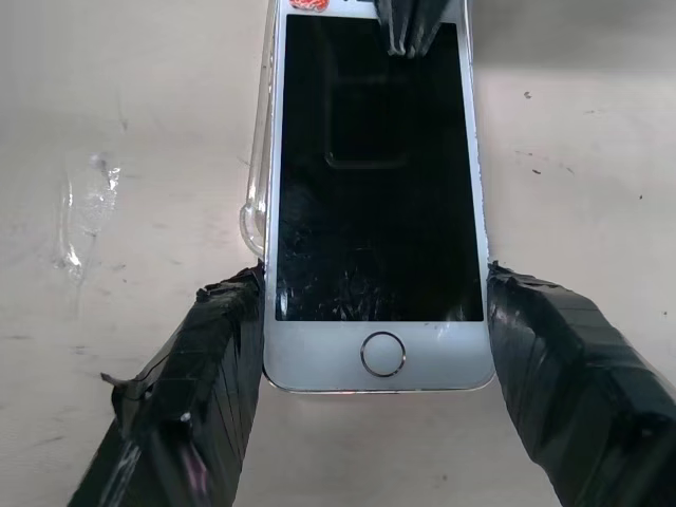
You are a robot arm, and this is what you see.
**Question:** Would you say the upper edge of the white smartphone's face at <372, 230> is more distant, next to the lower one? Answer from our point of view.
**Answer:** yes

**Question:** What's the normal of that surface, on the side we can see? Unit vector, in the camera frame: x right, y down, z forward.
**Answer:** (0.04, -0.20, -0.98)

